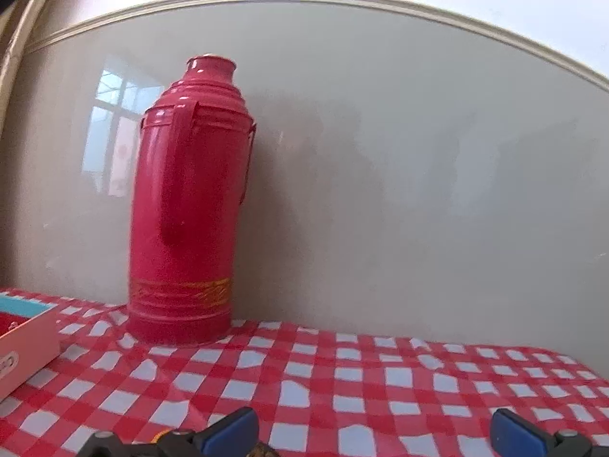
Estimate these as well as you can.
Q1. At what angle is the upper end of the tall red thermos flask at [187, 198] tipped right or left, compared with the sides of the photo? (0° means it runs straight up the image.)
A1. right by 7 degrees

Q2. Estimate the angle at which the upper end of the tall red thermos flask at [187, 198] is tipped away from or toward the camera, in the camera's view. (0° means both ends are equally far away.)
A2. toward the camera by 2 degrees

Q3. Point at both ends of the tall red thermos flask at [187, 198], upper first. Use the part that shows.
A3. [216, 55] and [181, 344]

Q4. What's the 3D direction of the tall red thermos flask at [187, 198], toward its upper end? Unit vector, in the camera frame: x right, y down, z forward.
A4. x=0.14, y=-0.99, z=-0.09

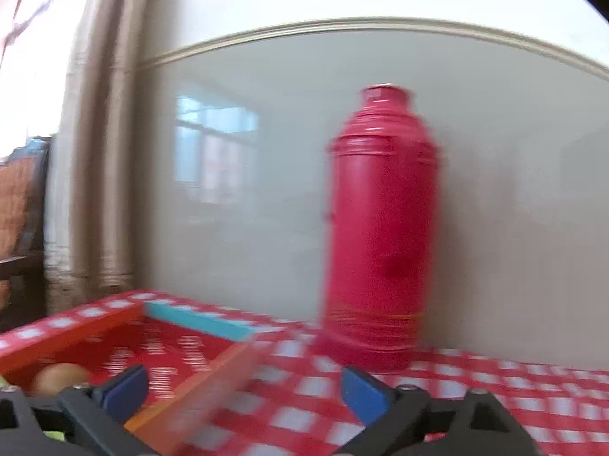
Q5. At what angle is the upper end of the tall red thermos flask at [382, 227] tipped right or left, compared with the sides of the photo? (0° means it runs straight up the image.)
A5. right by 4 degrees

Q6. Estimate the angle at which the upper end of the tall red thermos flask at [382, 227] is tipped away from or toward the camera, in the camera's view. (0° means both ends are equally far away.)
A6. toward the camera by 4 degrees

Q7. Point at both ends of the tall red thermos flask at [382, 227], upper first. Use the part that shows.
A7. [384, 84] and [363, 371]

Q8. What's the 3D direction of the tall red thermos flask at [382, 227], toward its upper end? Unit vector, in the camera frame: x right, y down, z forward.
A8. x=0.06, y=-1.00, z=-0.08

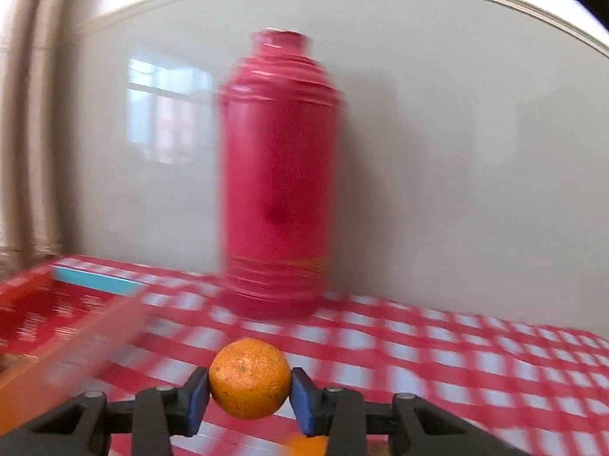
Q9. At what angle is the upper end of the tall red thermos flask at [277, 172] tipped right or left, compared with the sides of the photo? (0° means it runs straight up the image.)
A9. right by 1 degree

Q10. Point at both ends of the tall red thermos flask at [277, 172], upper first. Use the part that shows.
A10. [278, 29] and [273, 319]

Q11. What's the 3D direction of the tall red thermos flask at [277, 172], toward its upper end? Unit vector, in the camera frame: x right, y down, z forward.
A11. x=0.06, y=-0.97, z=-0.22

